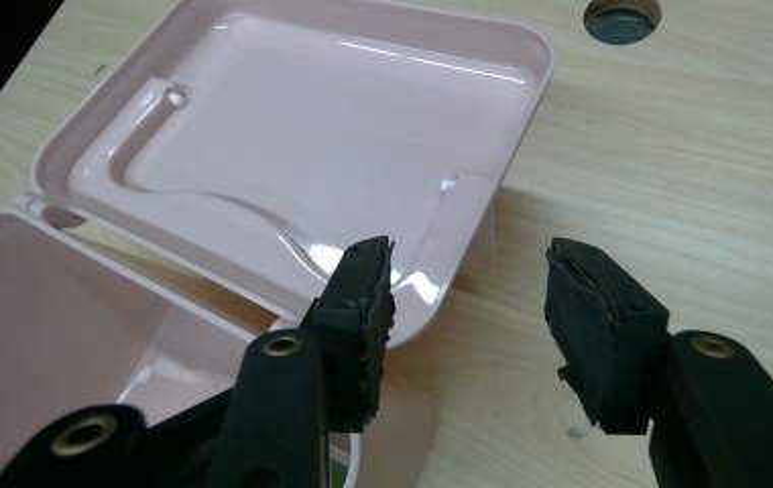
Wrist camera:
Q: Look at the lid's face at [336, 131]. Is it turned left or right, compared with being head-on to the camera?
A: Left
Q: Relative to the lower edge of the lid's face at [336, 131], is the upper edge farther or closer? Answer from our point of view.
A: Farther
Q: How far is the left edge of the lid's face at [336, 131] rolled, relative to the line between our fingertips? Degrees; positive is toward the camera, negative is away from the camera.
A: -9
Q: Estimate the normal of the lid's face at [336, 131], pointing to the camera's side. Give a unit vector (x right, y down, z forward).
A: [-0.24, -0.40, -0.89]
